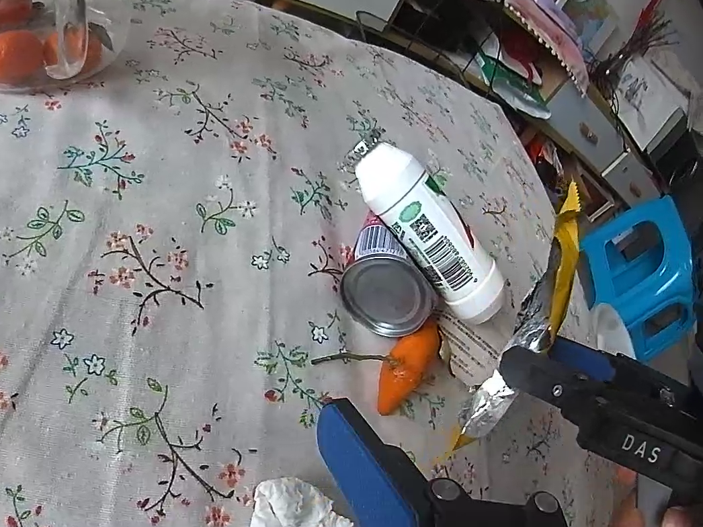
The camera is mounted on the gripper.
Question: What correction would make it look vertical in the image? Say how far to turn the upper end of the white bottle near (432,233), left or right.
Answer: Turn it 36 degrees right.

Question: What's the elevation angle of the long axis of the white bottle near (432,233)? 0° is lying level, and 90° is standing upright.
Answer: 7 degrees.

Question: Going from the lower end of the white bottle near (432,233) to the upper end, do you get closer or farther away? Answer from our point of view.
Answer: Closer.

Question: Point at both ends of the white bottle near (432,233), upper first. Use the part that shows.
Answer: (367,153) and (489,319)

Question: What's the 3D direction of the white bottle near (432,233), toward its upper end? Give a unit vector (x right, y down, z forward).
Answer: [-0.64, -0.75, -0.18]

